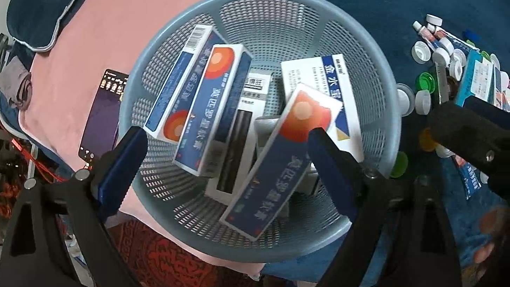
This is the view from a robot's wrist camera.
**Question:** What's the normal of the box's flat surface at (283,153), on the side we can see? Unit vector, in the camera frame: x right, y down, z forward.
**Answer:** [-0.24, 0.16, -0.96]

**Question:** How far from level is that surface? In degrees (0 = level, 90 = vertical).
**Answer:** 16 degrees.

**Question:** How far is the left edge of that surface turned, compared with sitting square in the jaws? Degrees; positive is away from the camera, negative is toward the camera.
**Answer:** 21

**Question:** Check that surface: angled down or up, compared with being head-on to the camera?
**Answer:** Down.

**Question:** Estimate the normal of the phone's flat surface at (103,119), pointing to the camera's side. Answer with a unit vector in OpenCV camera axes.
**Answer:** [-0.04, -0.04, -1.00]

